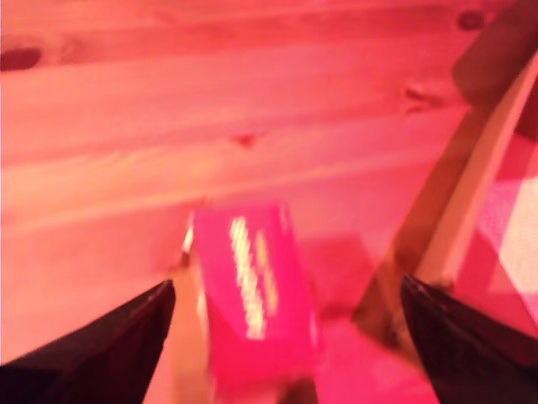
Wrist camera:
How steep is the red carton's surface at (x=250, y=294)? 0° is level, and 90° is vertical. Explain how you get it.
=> Normal (right, down, forward): (0.09, -0.57, -0.82)
Up: (0.05, -0.57, -0.82)
Result: 2 degrees
